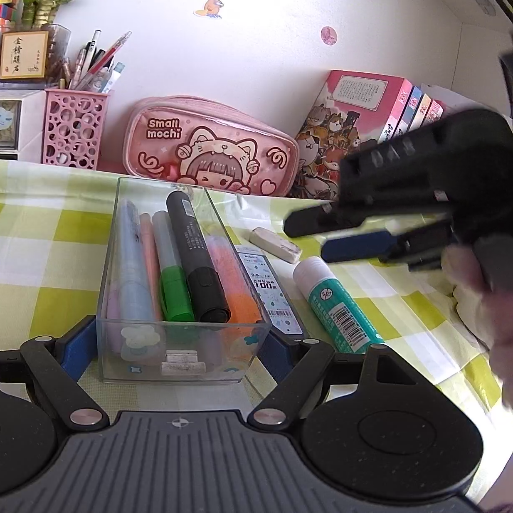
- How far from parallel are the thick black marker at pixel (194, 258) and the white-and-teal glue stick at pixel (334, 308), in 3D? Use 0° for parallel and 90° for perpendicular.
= 3 degrees
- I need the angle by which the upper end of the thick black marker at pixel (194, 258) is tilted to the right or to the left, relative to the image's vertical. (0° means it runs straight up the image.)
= 17 degrees left
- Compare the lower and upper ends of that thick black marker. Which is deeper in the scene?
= Upper
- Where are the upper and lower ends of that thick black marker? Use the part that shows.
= (173, 191) and (215, 326)
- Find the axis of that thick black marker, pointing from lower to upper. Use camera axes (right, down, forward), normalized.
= (-0.34, -0.58, 0.74)
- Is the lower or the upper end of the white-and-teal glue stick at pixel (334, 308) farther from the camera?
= Upper
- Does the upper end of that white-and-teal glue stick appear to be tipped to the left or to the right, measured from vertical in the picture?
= Left
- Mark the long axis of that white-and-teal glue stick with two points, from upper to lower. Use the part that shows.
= (301, 260) and (365, 357)
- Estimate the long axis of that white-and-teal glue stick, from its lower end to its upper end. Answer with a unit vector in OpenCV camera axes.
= (-0.36, -0.60, 0.71)
